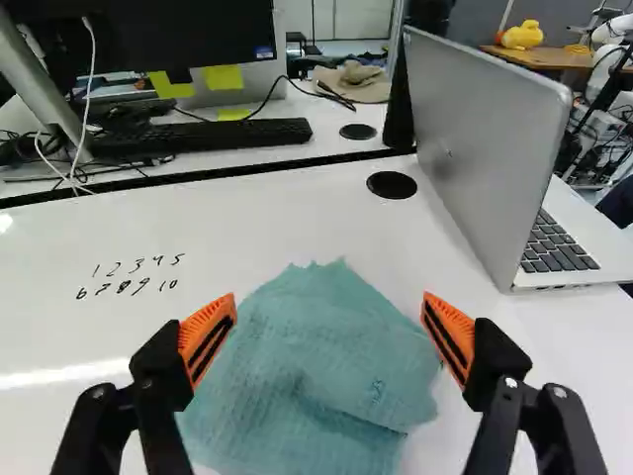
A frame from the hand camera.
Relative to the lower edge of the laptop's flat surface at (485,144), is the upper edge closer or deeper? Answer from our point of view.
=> closer
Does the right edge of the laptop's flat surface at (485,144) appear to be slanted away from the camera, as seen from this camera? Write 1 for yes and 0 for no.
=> 0
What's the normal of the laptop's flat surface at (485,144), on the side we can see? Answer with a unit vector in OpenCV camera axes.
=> x=-0.91, y=0.31, z=0.26
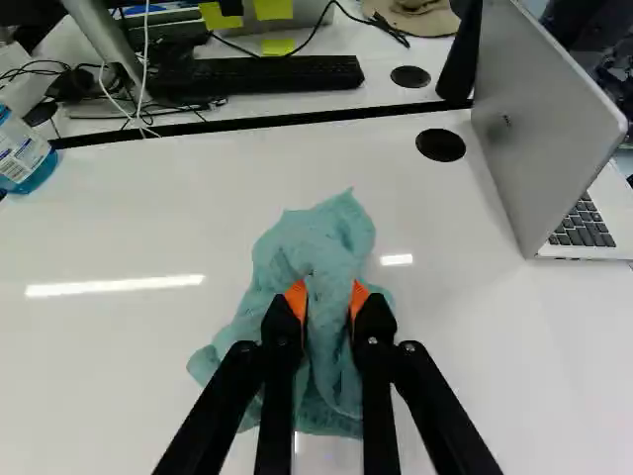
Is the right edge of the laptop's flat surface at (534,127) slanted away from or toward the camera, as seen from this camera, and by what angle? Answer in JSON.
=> {"direction": "toward", "degrees": 67}
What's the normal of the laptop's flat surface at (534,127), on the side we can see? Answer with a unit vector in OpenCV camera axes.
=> x=-0.91, y=0.17, z=0.38
